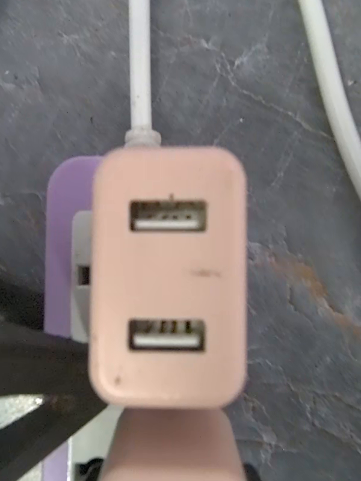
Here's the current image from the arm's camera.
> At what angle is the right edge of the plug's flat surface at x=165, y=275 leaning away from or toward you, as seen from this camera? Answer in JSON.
{"direction": "toward", "degrees": 5}
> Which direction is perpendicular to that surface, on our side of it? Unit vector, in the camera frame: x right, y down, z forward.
x=-0.04, y=-0.08, z=-1.00
